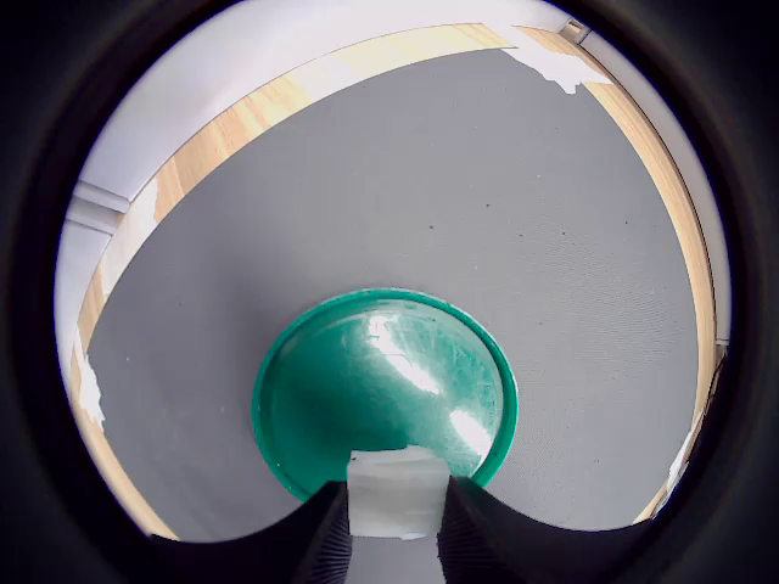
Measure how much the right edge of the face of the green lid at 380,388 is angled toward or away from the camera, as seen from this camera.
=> Away by 1 deg.
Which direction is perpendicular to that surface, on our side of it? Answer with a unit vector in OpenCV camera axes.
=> x=0.04, y=-0.06, z=-1.00
